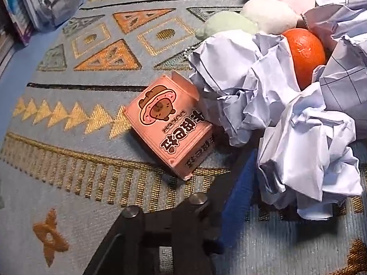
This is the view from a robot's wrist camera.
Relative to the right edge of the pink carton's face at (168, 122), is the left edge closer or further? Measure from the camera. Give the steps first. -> Normal (right, down, forward): x=-0.28, y=-0.46, z=-0.84
Result: further
